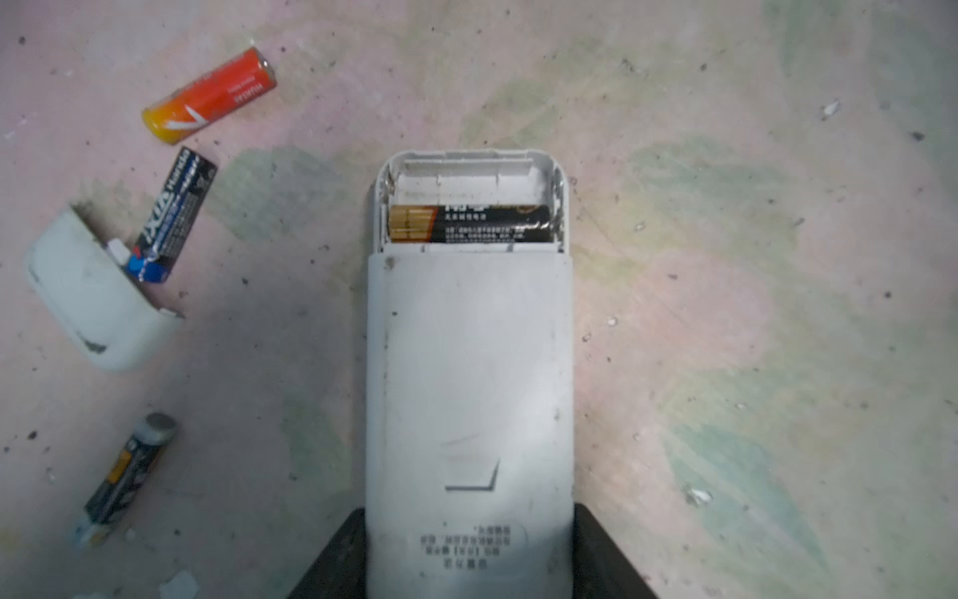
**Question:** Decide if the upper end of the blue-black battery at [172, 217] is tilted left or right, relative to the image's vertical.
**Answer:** right

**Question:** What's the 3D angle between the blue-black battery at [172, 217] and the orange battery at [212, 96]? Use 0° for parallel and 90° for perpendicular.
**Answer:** 38 degrees

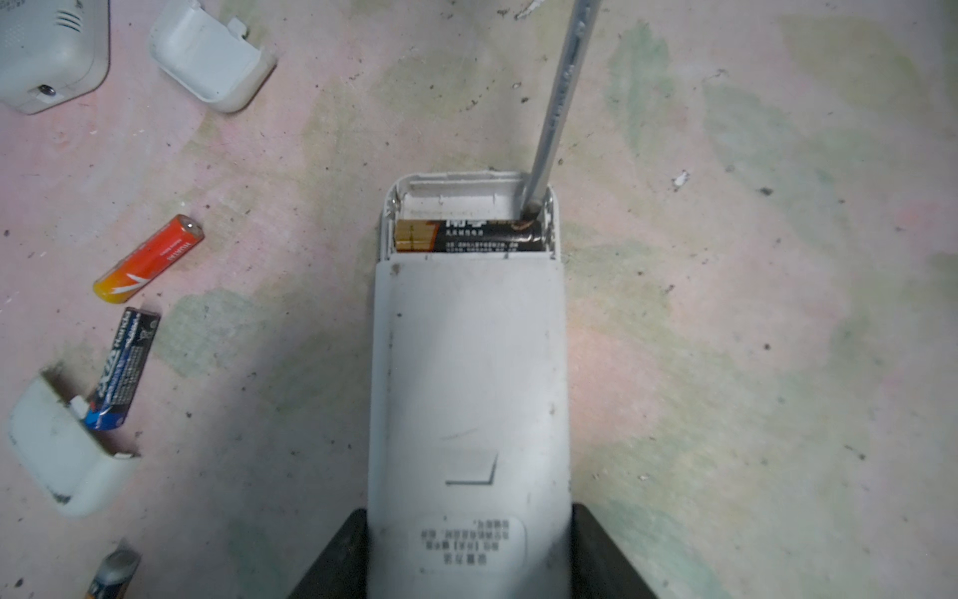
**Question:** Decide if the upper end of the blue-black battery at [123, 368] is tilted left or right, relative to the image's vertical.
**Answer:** right

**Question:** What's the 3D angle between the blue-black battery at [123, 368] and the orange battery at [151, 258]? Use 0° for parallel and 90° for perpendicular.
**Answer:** 39 degrees

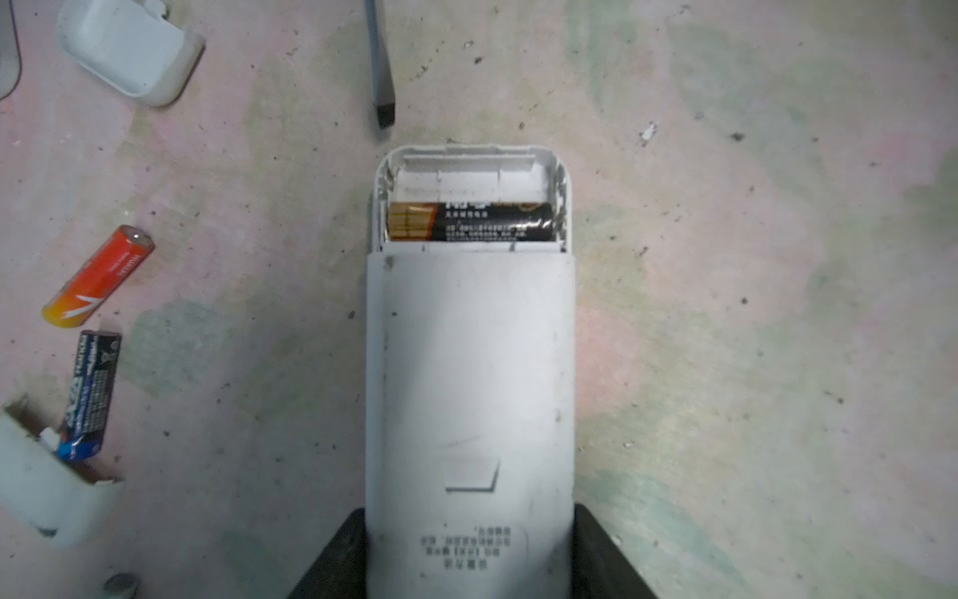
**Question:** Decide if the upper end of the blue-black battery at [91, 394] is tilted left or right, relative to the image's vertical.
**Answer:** right

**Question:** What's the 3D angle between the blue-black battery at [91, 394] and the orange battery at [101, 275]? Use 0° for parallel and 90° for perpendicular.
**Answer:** 38 degrees

